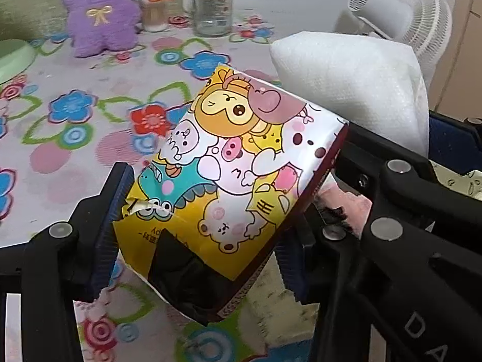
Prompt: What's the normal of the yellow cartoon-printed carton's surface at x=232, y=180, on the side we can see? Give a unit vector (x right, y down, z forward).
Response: x=-0.23, y=-0.21, z=-0.95

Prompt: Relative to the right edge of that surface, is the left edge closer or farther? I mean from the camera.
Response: Farther.

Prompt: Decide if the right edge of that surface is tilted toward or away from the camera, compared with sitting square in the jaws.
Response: Toward.

